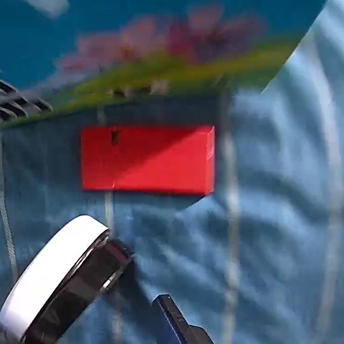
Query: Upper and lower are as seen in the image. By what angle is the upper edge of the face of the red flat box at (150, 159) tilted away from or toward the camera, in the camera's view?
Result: away from the camera by 5°
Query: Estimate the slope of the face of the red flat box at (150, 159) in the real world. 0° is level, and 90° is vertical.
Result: 0°
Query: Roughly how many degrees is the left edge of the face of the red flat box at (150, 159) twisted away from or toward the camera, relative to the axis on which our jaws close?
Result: away from the camera by 21°
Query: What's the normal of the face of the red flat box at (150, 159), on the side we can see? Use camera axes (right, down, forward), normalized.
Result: [-0.01, -0.04, -1.00]
